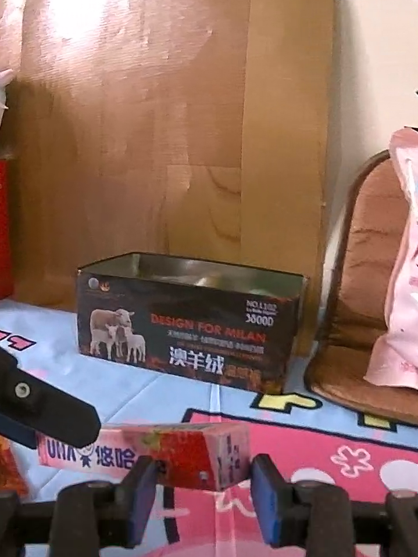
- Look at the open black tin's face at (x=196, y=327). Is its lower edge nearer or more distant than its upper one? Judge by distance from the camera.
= more distant
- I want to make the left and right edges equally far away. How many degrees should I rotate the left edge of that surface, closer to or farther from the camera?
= turn it 20° closer to the camera
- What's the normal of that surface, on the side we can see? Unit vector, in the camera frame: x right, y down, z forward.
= (-0.31, 0.16, -0.94)
